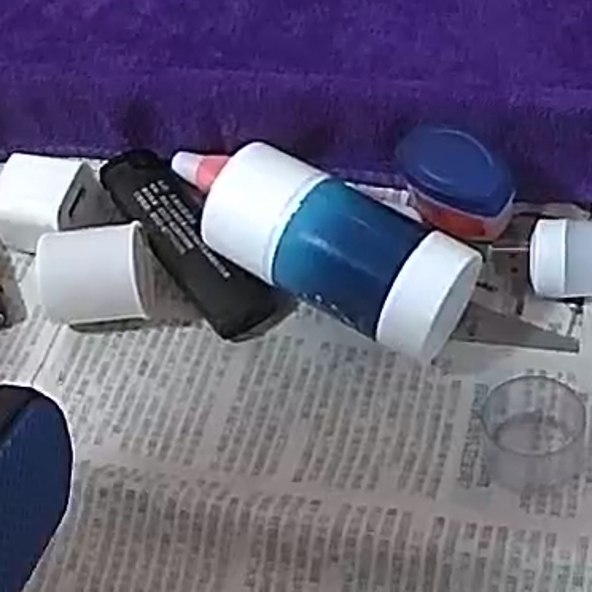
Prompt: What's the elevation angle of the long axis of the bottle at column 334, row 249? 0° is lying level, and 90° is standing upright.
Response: 6°.

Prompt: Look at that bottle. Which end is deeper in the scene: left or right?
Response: The left end.

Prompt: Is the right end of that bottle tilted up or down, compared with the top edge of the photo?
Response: Down.

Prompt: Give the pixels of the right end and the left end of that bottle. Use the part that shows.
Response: column 460, row 317 and column 210, row 178

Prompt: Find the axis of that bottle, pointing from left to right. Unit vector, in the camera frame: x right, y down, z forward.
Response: [0.81, 0.47, -0.33]

